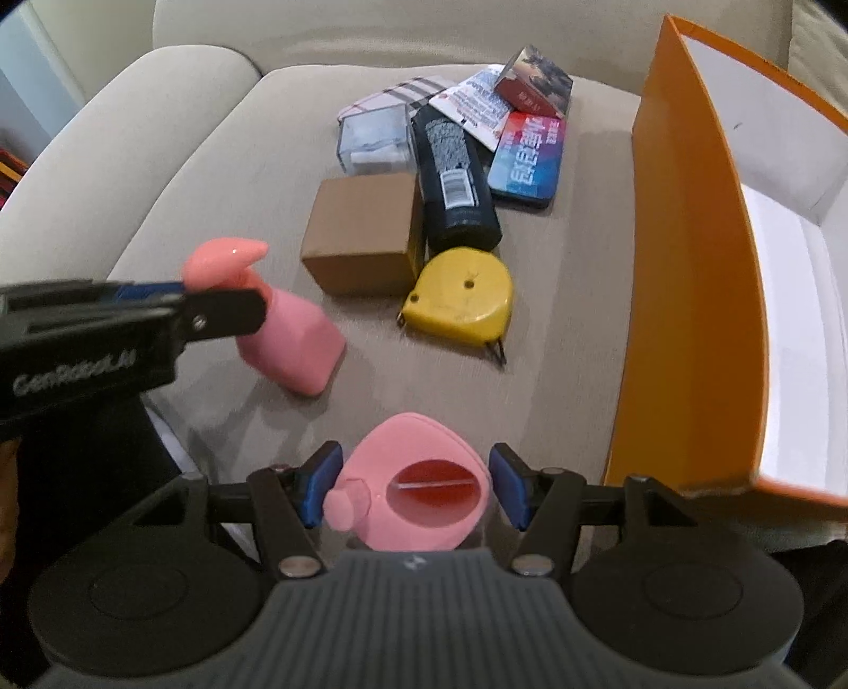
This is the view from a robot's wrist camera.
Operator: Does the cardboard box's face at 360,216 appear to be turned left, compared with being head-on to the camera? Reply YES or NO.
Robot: YES
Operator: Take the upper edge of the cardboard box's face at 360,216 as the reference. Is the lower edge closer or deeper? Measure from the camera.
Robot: closer
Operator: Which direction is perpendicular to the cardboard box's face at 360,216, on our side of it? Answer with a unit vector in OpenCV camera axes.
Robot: (-0.14, -0.36, -0.92)
